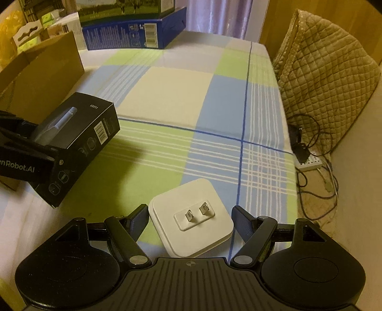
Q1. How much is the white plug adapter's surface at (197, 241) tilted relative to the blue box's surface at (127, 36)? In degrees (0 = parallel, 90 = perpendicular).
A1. 88 degrees.

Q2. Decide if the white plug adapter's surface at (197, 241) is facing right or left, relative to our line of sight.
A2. Right.

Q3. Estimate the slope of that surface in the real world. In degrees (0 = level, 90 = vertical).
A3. 5 degrees.

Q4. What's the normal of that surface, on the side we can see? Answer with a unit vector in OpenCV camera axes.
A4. [0.13, -0.54, -0.83]

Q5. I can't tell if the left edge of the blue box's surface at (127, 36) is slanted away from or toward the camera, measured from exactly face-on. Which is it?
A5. Away.

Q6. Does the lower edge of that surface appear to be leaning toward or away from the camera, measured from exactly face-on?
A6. Away.

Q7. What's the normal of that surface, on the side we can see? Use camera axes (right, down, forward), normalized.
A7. [-0.25, 0.81, -0.52]

